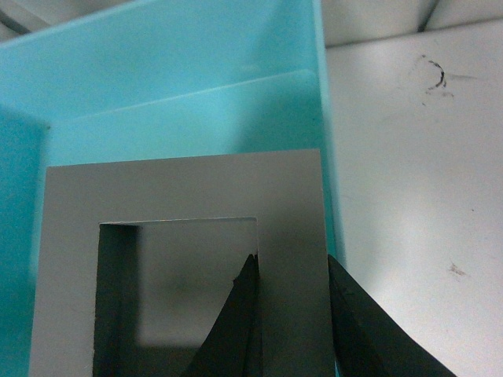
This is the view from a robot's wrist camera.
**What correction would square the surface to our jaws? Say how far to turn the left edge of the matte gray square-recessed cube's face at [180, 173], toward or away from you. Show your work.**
Normal (right, down, forward): (-0.10, -0.17, -0.98)
Line between the fingertips: (1.00, 0.02, 0.00)
Result: turn it 6 degrees toward me

